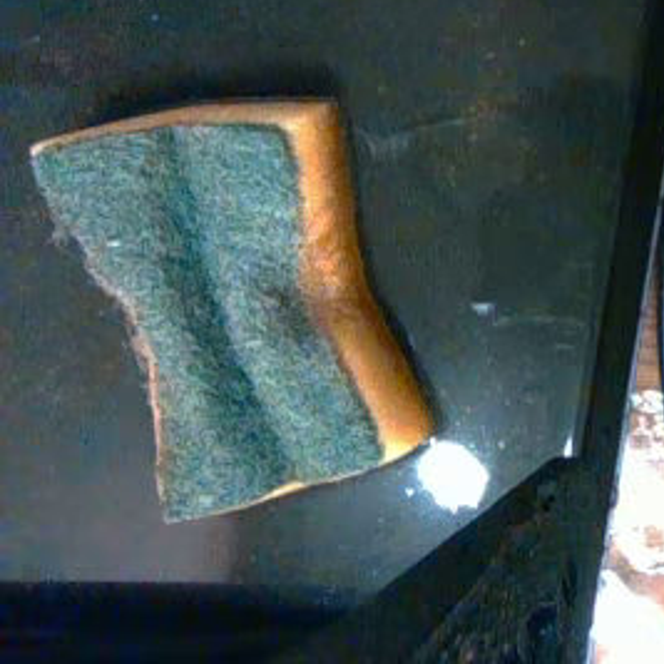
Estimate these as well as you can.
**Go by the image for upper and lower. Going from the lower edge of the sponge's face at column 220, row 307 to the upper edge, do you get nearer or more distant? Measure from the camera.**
Nearer.

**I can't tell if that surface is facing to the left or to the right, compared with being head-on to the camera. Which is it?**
To the left.

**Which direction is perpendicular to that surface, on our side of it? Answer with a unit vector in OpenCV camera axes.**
(-0.21, 0.23, -0.95)

